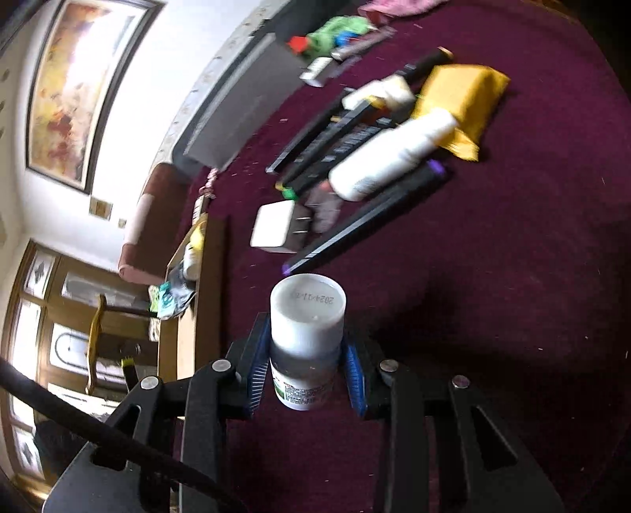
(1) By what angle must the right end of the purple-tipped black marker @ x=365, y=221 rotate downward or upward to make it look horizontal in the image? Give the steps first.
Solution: Ends: right x=444, y=167; left x=284, y=276
Result: Turn it down by 34 degrees.
